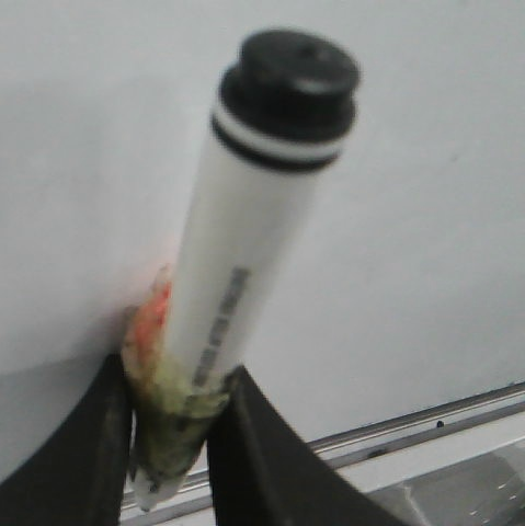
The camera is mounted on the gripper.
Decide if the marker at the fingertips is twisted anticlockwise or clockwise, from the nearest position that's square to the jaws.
clockwise
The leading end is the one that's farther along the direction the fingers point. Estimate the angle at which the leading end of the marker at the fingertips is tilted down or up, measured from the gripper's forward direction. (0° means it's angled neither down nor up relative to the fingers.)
down by 65 deg
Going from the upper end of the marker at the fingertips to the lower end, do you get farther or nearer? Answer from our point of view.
farther
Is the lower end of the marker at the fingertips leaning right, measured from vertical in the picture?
no
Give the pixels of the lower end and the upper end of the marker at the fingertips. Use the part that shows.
(140, 506) and (311, 35)
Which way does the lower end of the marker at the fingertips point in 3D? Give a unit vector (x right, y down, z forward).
[-0.28, 0.67, 0.69]
